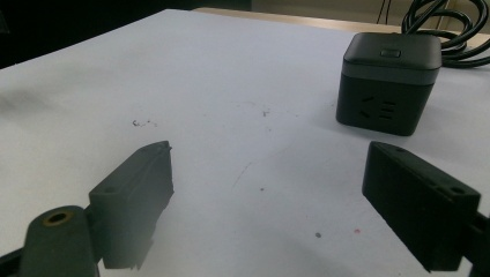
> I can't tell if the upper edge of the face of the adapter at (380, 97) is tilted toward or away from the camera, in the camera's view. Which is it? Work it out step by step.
Normal (right, down, forward): x=-0.46, y=0.61, z=-0.64
Result: Toward
